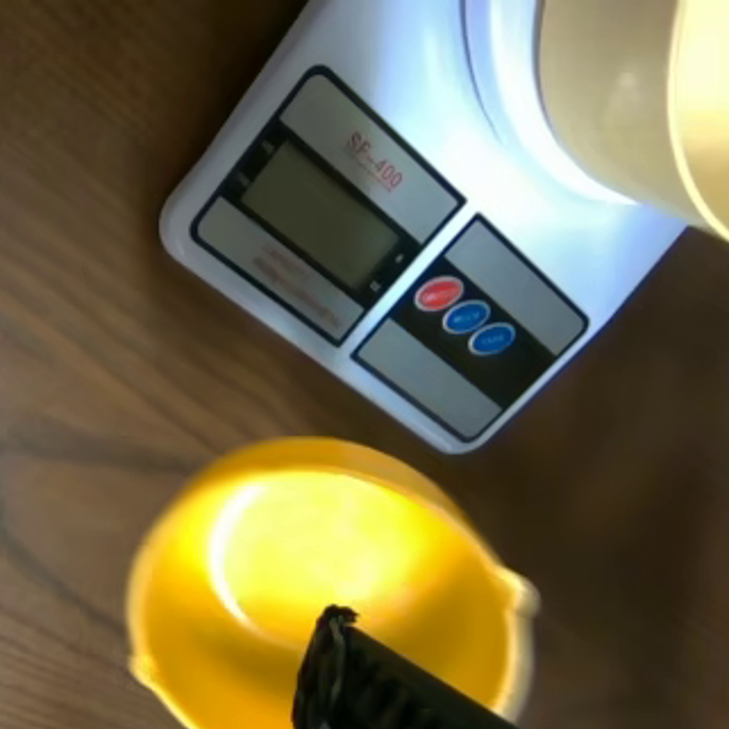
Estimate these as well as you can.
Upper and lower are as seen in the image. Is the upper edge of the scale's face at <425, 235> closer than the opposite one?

Yep.

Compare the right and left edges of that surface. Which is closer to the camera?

Left.

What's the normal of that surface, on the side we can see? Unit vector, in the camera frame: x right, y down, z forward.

[0.52, 0.41, -0.75]

